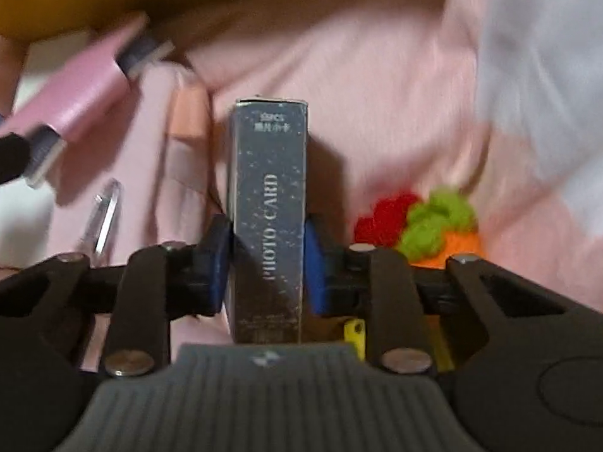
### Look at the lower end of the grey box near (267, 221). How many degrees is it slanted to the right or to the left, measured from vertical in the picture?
left by 2°

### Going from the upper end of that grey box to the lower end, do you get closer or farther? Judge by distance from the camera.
farther

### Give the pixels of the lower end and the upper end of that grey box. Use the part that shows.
(263, 343) and (270, 99)

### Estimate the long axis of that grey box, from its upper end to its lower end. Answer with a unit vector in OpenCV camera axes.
x=-0.03, y=0.98, z=0.18

